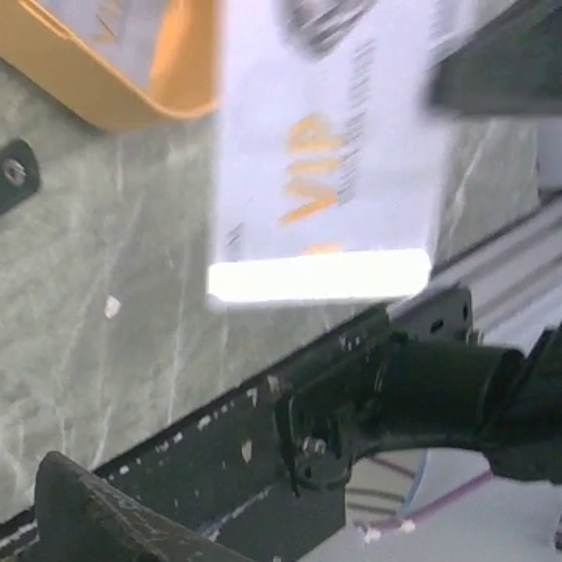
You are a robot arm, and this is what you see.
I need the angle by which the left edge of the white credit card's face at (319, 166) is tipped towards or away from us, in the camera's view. 20° towards us
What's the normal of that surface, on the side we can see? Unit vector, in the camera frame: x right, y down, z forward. [0.29, 0.23, -0.93]
